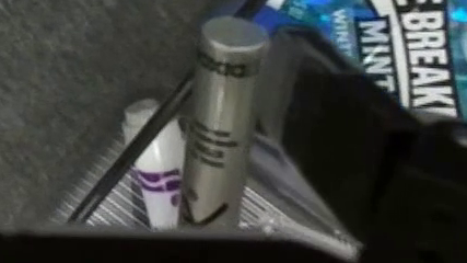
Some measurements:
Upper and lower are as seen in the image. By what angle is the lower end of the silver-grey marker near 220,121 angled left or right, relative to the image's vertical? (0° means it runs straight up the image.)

Left by 7°

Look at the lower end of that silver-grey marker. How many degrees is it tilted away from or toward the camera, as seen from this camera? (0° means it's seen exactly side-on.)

Away by 39°

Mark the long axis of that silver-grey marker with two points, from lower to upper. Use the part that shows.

208,229 and 233,16

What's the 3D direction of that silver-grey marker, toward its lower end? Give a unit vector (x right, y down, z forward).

(-0.12, 0.77, 0.62)

